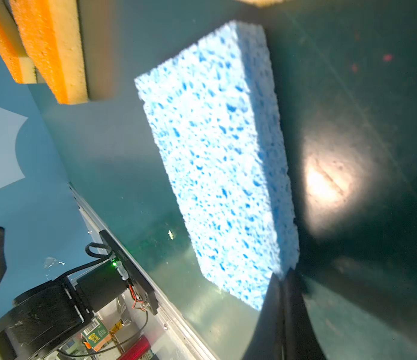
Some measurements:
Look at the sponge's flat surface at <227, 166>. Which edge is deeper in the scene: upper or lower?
The lower edge.
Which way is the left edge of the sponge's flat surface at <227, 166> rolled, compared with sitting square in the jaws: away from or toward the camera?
Away from the camera.
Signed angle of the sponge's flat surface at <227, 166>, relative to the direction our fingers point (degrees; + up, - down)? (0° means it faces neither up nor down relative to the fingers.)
4
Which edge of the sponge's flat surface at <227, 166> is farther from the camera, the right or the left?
The left edge.
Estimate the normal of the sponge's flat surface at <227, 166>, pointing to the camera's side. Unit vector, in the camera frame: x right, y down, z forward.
x=-0.77, y=0.37, z=-0.52
